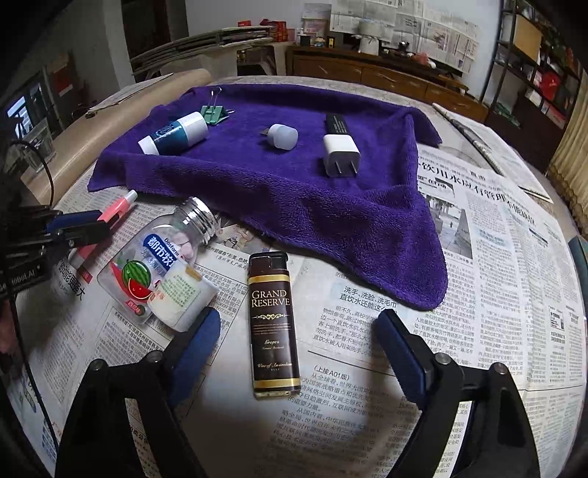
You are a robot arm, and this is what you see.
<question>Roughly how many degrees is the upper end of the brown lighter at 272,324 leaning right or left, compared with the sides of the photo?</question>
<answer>3 degrees left</answer>
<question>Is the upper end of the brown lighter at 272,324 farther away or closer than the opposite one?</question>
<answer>Farther away</answer>
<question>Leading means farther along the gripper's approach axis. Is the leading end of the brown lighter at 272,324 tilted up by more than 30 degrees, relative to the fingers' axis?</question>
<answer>Yes</answer>
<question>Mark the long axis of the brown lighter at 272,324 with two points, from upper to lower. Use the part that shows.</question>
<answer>269,251 and 277,397</answer>
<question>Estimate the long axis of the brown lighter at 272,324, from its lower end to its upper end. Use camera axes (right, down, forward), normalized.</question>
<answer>x=-0.08, y=-0.81, z=0.58</answer>
